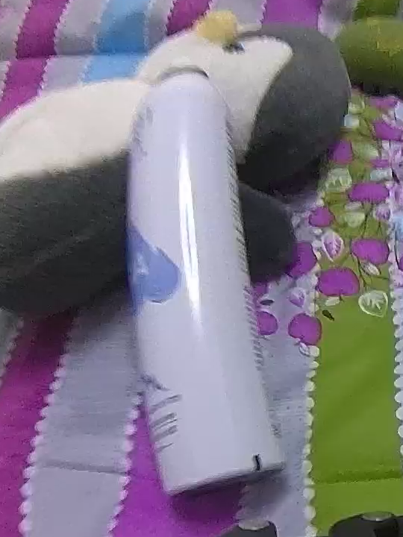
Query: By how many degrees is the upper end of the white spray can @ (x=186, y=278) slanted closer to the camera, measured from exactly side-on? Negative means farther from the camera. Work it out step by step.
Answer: Ends: upper (x=183, y=68); lower (x=223, y=486)
Axis, lower to upper (right, down, forward): [-0.12, -0.89, 0.44]
Result: -29
